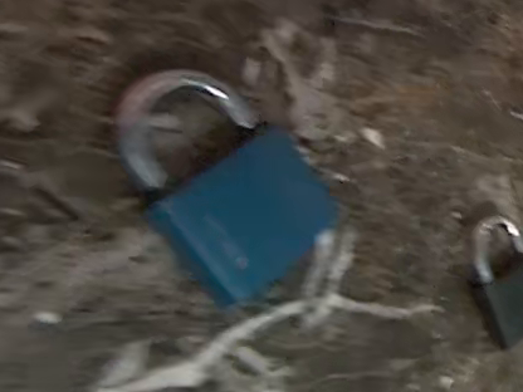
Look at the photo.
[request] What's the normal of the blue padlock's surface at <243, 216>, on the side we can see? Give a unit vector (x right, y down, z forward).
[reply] (0.46, -0.14, -0.88)
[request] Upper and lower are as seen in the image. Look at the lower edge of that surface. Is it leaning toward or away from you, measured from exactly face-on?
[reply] toward
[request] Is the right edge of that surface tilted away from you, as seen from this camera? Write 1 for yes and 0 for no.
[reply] 1
